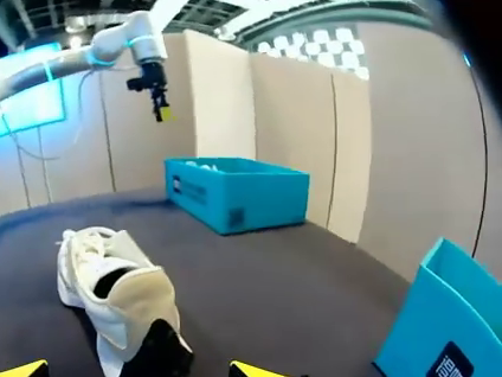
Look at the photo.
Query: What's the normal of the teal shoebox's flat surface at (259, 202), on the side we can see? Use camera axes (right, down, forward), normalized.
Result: [0.62, 0.21, -0.75]
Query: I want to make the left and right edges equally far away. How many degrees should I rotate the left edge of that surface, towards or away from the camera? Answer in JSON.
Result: {"turn": "away", "degrees": 42}
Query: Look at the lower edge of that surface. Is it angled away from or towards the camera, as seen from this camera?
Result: away
